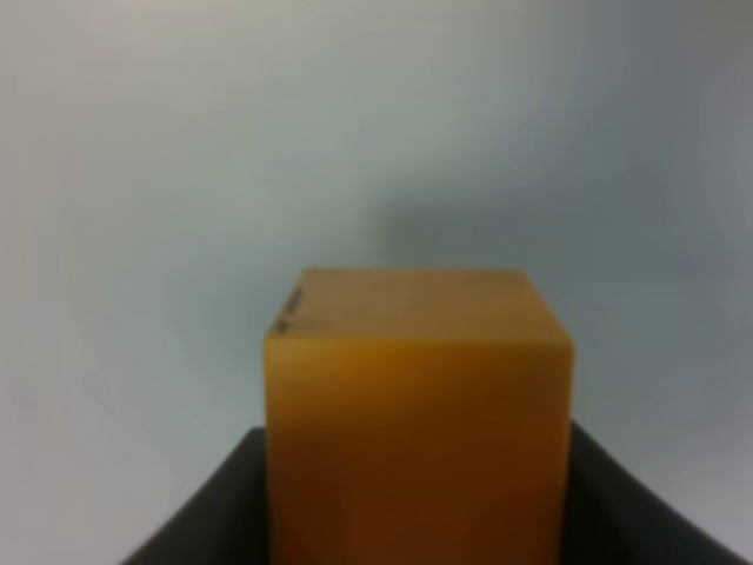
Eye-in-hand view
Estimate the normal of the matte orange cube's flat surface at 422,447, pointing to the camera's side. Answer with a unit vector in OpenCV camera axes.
x=-0.01, y=0.22, z=-0.97

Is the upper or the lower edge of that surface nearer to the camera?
Upper.

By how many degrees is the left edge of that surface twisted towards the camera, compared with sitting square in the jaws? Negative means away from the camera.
-1

